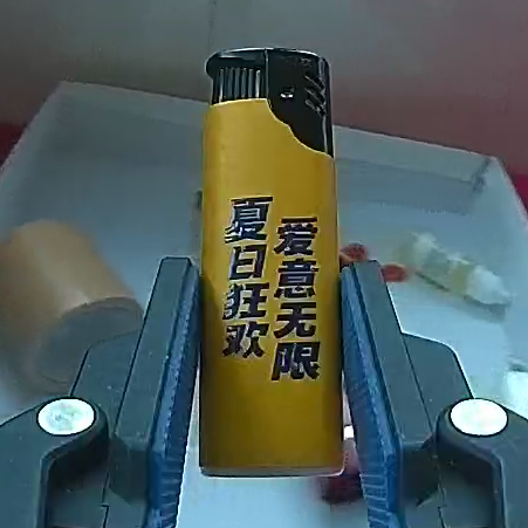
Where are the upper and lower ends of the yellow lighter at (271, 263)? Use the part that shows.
(262, 47) and (279, 477)
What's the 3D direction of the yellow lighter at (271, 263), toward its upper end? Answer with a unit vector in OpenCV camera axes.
(-0.03, -0.95, 0.31)
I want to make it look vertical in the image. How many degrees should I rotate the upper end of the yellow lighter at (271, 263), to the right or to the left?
Turn it 2° to the right.
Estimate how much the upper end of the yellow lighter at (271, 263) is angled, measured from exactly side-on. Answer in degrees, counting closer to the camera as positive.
-20
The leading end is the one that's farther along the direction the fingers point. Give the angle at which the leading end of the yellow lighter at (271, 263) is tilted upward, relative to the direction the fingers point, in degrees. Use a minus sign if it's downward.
45
